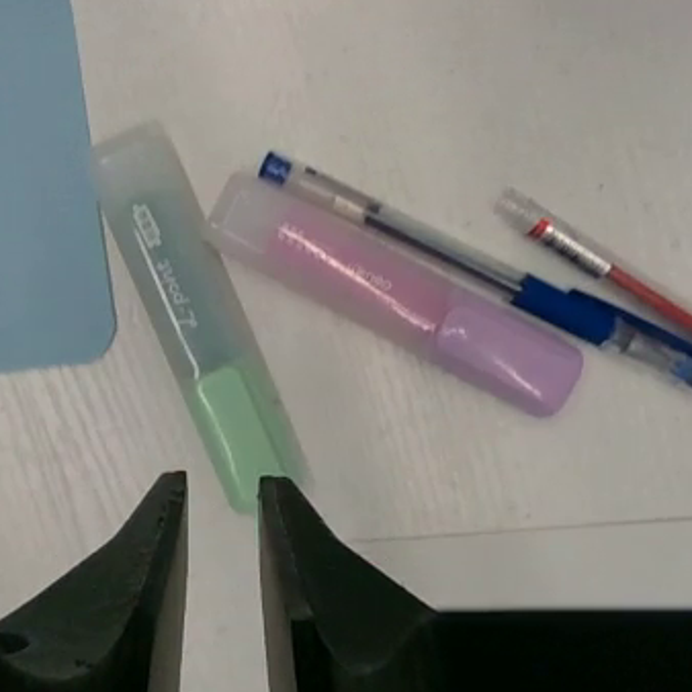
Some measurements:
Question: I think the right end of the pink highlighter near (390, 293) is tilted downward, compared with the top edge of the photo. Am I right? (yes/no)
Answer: Yes.

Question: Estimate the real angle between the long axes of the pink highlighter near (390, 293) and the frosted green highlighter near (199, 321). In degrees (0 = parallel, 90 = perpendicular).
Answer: 38 degrees.

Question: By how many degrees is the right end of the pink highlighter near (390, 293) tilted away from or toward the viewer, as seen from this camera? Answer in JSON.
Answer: {"direction": "away", "degrees": 7}

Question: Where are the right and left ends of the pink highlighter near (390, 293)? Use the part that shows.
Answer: (572, 390) and (217, 201)

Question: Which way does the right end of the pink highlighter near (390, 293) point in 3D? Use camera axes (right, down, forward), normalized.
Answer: (0.88, 0.47, 0.09)

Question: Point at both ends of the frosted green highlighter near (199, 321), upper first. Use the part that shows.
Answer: (117, 136) and (278, 501)

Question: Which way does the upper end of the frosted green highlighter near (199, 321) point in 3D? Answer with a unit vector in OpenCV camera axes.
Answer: (-0.39, -0.92, -0.08)

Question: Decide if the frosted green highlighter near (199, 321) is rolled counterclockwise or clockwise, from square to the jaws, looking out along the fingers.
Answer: CCW.

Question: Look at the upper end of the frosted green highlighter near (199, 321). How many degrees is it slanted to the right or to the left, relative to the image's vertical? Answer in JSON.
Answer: {"direction": "left", "degrees": 24}

